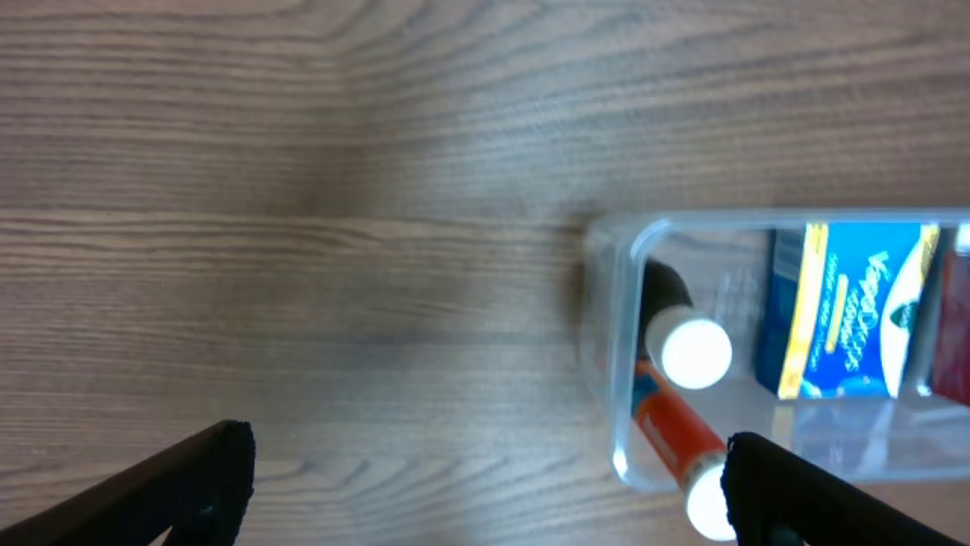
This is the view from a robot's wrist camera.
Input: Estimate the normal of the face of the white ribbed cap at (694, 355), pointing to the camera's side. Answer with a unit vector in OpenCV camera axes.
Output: (0.00, 0.26, -0.97)
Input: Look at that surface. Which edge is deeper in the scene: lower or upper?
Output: Lower
